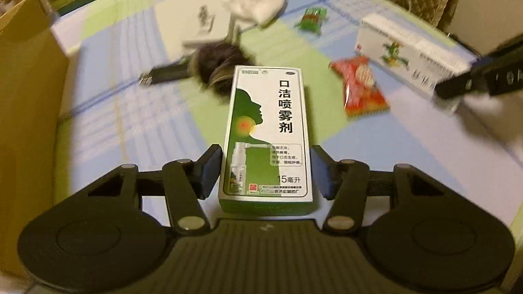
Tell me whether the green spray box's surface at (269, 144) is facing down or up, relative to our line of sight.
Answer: Up.
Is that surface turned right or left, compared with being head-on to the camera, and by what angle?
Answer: 2° left.
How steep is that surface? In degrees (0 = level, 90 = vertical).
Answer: 4°.
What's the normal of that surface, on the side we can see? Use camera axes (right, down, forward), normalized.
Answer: x=-0.05, y=-0.42, z=-0.90
